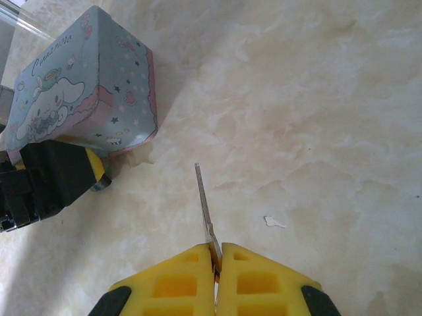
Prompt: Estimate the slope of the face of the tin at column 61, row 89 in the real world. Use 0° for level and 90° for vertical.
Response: 1 degree

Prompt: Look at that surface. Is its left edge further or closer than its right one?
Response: further

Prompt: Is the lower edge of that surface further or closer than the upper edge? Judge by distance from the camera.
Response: closer

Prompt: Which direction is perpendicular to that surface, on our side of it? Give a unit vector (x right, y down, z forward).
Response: [-0.52, -0.22, -0.83]

